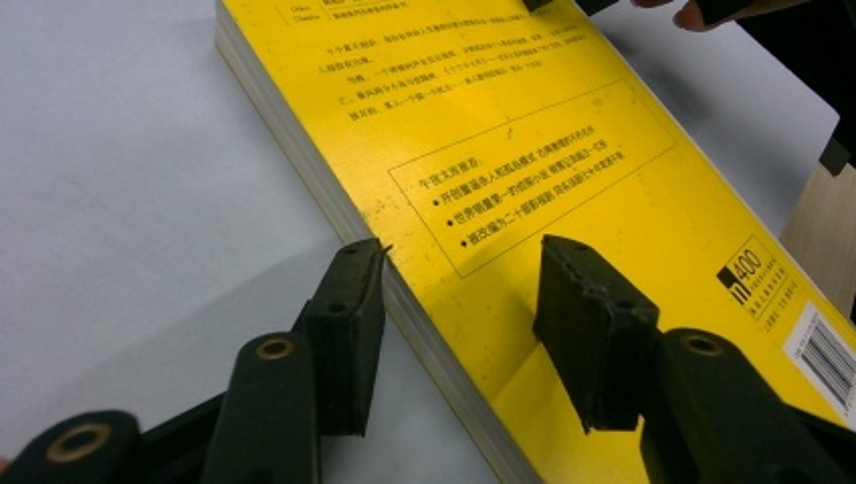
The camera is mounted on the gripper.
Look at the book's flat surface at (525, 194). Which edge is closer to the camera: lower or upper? lower
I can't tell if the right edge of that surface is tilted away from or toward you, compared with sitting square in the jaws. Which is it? away
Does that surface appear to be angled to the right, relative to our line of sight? yes
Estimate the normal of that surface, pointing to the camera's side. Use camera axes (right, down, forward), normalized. x=0.37, y=-0.43, z=-0.82
